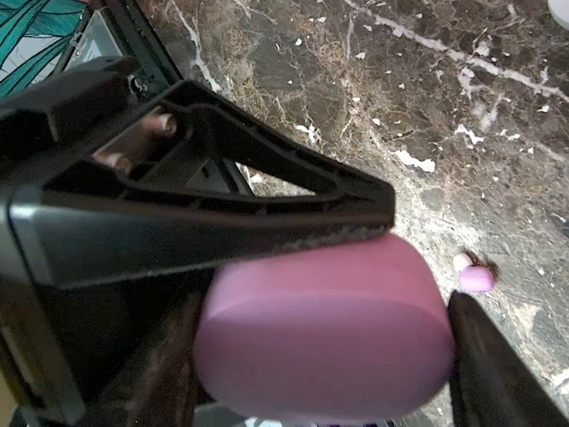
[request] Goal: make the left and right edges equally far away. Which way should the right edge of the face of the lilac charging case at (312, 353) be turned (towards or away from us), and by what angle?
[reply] turn it away from us by 2°
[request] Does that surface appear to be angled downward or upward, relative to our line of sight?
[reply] down
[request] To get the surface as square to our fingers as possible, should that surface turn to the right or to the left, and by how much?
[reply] turn it right by 1°
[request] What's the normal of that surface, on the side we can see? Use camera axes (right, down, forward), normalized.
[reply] x=-0.09, y=0.49, z=-0.87
